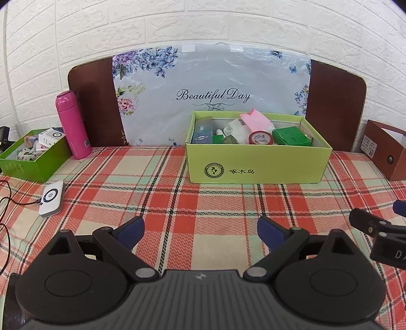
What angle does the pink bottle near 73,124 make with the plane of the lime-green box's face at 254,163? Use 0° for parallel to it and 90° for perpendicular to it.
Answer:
1°.
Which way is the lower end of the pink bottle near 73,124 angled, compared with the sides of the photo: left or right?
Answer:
Right.
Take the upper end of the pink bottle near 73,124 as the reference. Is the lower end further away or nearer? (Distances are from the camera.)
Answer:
Further away.
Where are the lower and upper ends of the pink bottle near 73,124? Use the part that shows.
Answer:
84,157 and 63,91
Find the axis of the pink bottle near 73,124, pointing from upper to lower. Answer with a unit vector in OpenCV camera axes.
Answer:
[0.01, 0.80, 0.60]
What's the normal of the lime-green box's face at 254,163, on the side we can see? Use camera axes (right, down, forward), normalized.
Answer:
[-0.04, 0.61, -0.79]
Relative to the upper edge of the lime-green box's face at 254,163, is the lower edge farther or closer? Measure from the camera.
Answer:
Farther.
